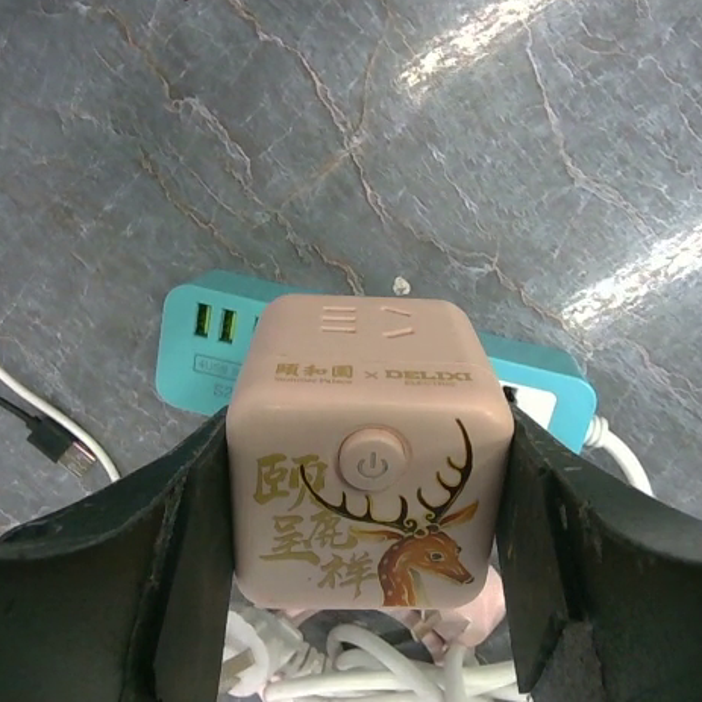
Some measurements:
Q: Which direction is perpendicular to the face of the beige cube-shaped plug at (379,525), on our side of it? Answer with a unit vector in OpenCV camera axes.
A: [0.00, 0.34, -0.94]
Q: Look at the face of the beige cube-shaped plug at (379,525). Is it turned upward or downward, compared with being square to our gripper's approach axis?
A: Upward.
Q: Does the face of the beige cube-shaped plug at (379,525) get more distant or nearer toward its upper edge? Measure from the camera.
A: Nearer.
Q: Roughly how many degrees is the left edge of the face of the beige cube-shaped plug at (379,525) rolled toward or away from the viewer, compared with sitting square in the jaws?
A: Toward the viewer by 3°.
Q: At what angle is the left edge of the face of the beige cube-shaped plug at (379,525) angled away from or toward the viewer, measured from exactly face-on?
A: Toward the viewer by 4°.
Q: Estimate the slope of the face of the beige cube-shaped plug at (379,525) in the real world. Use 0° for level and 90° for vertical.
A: 9°.
